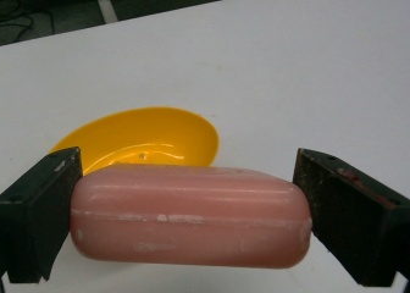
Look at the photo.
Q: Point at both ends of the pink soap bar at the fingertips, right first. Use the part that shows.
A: (311, 232) and (69, 211)
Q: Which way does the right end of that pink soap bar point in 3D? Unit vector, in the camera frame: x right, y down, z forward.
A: (0.99, 0.08, 0.13)
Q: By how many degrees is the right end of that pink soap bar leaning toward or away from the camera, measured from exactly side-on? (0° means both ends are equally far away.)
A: 5° away from the camera.
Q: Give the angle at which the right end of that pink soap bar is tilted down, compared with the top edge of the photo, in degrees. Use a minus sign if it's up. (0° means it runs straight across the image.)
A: 5
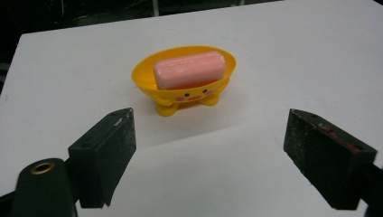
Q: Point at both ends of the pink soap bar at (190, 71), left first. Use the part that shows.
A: (155, 78) and (226, 63)
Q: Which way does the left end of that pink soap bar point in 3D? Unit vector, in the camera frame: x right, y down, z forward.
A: (-0.95, 0.24, -0.19)
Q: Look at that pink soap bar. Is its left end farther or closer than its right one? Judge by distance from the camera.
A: Closer.
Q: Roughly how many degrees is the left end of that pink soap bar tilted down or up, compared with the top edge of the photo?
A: 12° down.
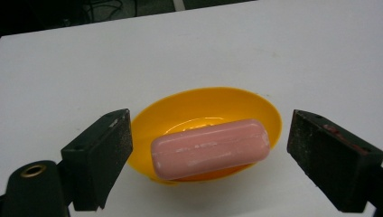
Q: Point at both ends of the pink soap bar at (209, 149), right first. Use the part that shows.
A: (268, 137) and (152, 161)
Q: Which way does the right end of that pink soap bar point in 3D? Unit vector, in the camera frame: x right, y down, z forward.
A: (0.98, -0.19, 0.08)
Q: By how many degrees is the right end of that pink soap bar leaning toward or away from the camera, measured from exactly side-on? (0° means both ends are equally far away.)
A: 8° away from the camera.
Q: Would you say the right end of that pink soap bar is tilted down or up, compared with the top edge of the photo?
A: Up.
